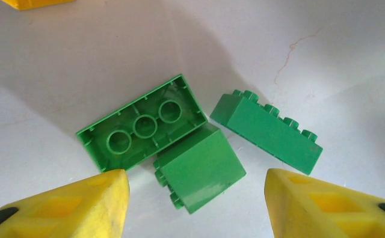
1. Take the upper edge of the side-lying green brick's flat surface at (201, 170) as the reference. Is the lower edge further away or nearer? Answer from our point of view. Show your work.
Normal (right, down, forward): [0.22, 0.15, -0.96]
Result: Further away.
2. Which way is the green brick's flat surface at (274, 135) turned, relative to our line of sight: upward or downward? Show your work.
Normal (right, down, forward): [0.22, 0.18, -0.96]
Result: Down.
